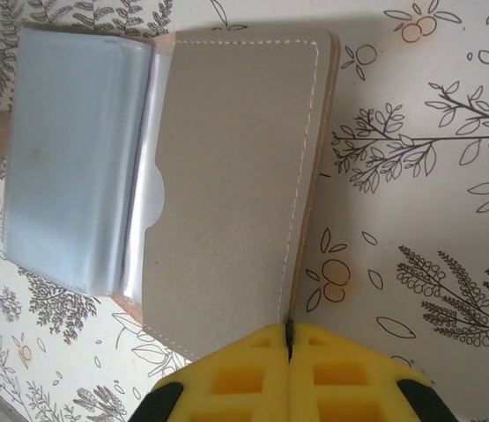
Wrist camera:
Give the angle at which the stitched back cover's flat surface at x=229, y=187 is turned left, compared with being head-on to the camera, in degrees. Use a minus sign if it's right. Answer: 38
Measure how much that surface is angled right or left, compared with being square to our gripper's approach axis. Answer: 31° left
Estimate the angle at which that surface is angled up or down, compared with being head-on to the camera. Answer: 0°
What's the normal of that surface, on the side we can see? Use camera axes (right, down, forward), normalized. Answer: (-0.59, 0.06, -0.81)
